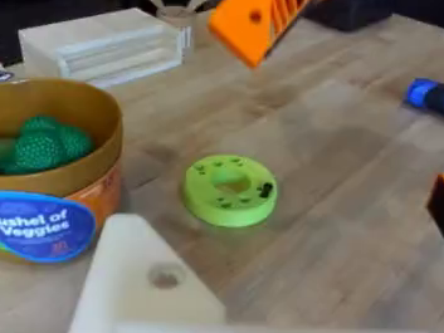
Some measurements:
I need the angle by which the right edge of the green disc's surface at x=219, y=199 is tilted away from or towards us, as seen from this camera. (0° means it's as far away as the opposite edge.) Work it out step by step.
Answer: Normal (right, down, forward): x=0.05, y=-0.77, z=-0.64
Result: away from us by 4 deg
